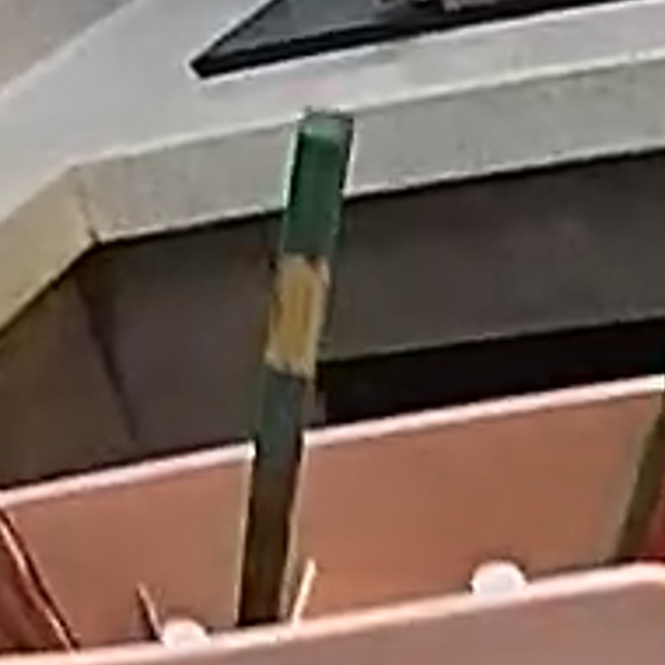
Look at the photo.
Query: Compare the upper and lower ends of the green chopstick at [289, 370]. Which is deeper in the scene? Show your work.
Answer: Ends: upper [328, 112]; lower [256, 629]
Axis, lower to upper (right, down, forward): [0.11, -0.77, -0.63]
Result: Lower.
